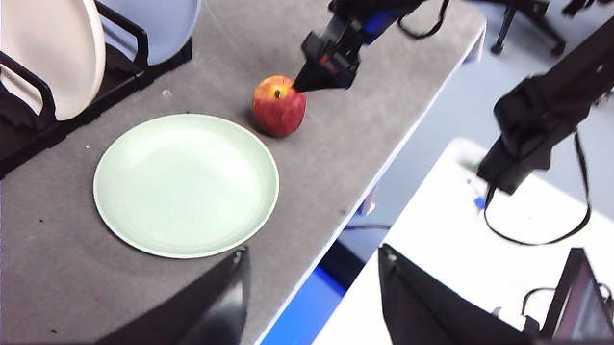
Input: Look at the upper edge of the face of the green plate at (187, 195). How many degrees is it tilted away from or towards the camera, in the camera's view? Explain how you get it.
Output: Normal (right, down, forward): (0.18, -0.58, -0.79)
Result: Away by 33 deg.
